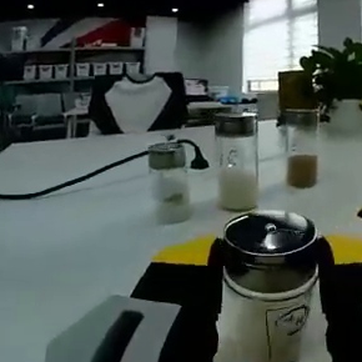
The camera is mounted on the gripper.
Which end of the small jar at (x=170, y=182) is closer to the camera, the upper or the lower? Upper.
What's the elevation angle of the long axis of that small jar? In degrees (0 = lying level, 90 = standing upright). 85 degrees.
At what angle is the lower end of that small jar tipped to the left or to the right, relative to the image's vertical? Right by 10 degrees.
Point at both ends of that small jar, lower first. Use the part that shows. (x=178, y=222) and (x=164, y=142)
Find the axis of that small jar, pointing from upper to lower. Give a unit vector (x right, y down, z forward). [0.15, 0.94, 0.30]
